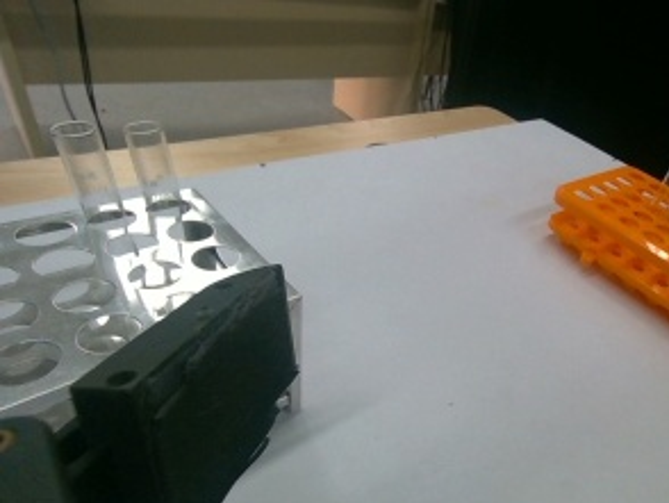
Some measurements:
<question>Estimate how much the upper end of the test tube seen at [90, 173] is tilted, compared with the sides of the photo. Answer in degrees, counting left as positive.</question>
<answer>22</answer>
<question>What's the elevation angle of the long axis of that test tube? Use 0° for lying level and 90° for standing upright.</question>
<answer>85 deg</answer>
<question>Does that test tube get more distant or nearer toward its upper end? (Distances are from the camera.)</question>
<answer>Nearer</answer>
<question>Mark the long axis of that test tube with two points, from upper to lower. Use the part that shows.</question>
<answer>[70, 122] and [108, 221]</answer>
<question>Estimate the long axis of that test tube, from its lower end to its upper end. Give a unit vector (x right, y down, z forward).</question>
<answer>x=-0.04, y=-0.81, z=-0.59</answer>
